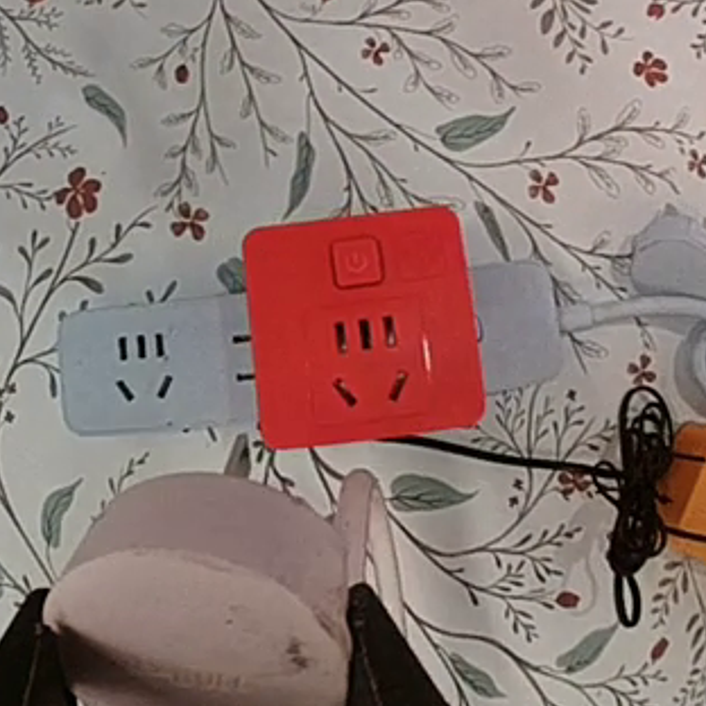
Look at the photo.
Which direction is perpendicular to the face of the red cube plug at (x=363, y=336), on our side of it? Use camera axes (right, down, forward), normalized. x=0.07, y=-0.07, z=-0.99
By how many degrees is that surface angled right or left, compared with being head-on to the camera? 5 degrees right
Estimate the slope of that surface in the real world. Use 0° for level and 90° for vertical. 1 degree
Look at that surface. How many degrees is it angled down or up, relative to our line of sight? 6 degrees up
